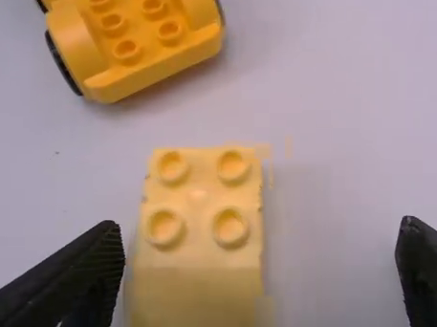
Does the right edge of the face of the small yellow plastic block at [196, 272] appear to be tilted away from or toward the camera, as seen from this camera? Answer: Toward
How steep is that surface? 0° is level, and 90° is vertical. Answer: 8°
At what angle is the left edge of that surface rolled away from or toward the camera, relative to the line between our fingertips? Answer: Toward by 1°
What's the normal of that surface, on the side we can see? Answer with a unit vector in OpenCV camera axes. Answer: x=-0.09, y=-0.32, z=-0.94
